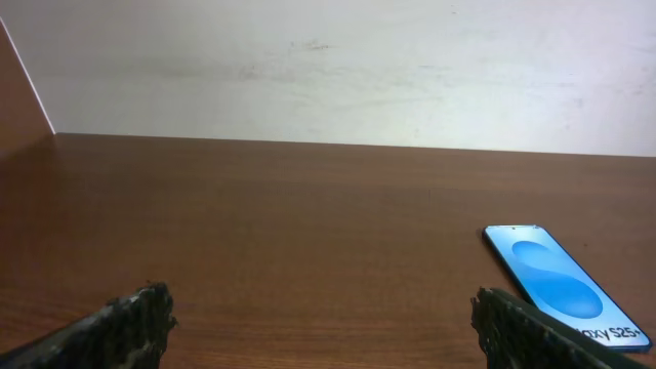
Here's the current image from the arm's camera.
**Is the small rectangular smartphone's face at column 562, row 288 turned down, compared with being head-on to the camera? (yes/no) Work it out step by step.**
Normal (right, down, forward): x=0.00, y=-0.86, z=-0.51
Result: No.

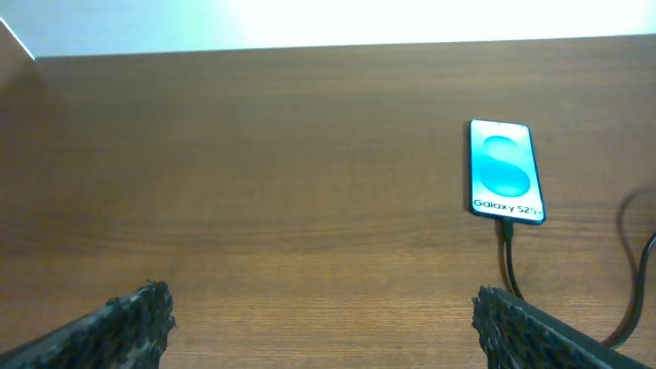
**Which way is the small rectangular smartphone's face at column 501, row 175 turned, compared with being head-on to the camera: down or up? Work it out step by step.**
Normal (right, down, forward): x=-0.07, y=-0.63, z=-0.77
Result: Up.

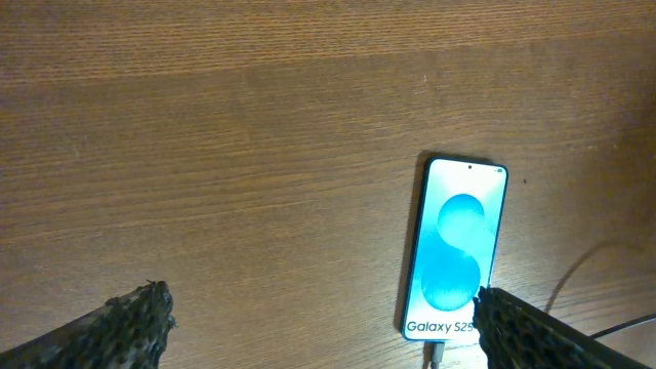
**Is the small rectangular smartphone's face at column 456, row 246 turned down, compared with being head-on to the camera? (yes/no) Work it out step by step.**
Normal (right, down, forward): x=0.17, y=0.11, z=-0.98
Result: Yes.

